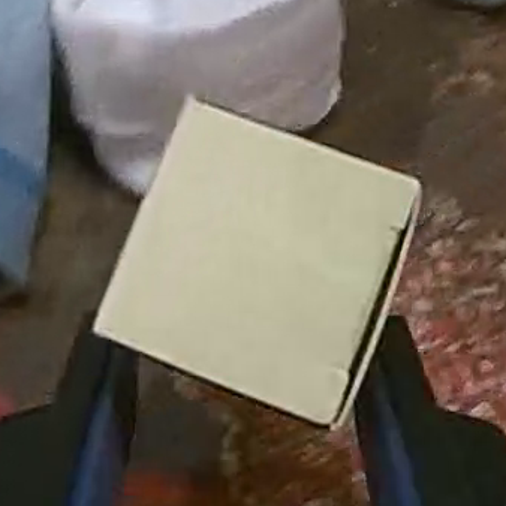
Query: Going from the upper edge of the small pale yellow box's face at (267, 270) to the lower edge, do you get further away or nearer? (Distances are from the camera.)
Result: Nearer.
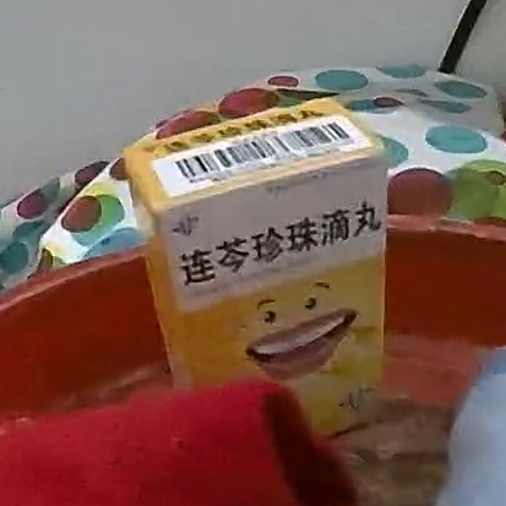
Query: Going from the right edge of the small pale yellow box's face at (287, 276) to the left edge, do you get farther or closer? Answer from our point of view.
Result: Closer.
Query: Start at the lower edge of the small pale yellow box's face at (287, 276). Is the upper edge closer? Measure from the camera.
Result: Yes.
